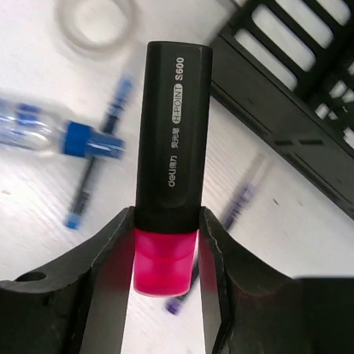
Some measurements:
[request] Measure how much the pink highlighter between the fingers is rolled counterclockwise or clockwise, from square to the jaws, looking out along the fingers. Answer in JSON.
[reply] {"direction": "clockwise", "degrees": 6}
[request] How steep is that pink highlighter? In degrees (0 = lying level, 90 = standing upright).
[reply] 11°
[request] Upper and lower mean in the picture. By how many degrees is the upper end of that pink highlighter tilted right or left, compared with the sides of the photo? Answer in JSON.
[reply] {"direction": "right", "degrees": 5}
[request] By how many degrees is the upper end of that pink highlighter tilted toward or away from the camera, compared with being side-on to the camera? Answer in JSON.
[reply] {"direction": "toward", "degrees": 17}
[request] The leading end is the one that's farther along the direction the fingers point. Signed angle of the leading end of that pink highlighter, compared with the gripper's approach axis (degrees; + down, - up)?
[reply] -55
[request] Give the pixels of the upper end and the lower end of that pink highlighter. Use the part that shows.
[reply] (182, 43) and (160, 296)
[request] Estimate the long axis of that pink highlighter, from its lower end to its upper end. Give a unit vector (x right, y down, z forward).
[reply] (0.09, -0.96, -0.27)
